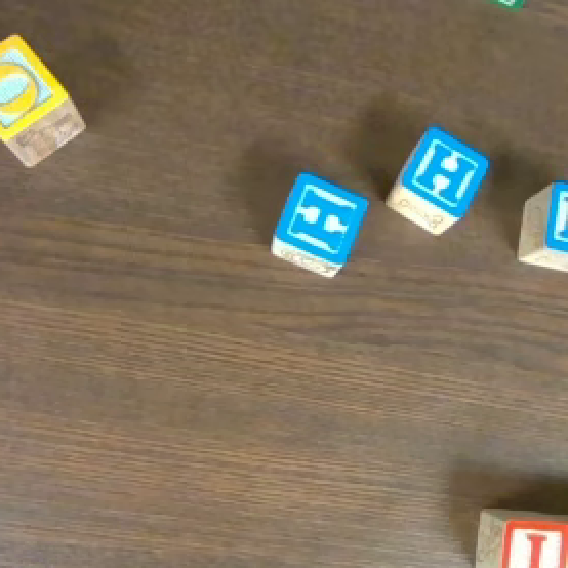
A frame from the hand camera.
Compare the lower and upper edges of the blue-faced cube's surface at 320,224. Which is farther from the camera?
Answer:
Upper.
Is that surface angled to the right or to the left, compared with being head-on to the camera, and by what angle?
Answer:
6 degrees right.
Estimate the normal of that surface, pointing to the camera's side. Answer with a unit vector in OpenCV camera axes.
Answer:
(0.05, -0.16, -0.99)
